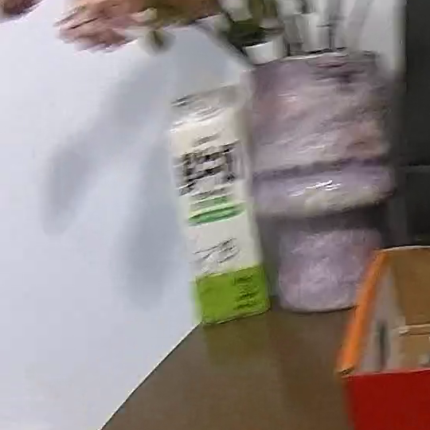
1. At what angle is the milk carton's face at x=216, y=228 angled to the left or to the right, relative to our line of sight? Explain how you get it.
Normal (right, down, forward): [-0.16, 0.11, -0.98]
Result: 9 degrees left
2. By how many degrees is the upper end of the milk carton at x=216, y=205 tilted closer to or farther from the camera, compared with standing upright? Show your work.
Ends: upper x=201, y=93; lower x=238, y=318
Axis, lower to upper (right, down, forward): [-0.21, -0.97, -0.07]
Up: [-0.20, -0.97, -0.11]
Result: 2 degrees farther
